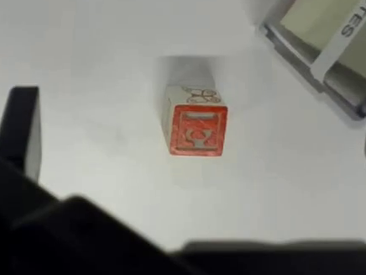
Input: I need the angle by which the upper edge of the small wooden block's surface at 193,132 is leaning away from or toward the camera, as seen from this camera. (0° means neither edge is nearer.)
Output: toward the camera by 27°
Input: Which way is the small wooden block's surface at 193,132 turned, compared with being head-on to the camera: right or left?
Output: right
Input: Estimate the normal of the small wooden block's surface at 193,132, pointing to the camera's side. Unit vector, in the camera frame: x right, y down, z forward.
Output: [0.12, 0.46, -0.88]
